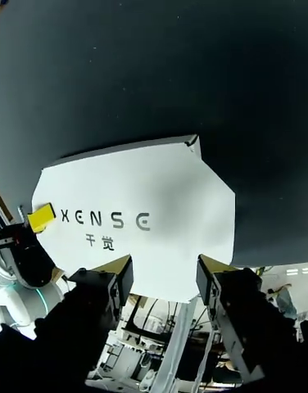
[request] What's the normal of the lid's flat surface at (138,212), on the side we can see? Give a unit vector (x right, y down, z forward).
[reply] [-0.34, 0.24, -0.91]
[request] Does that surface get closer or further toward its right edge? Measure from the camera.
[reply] closer
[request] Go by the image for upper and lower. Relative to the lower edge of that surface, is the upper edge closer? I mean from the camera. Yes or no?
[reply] yes
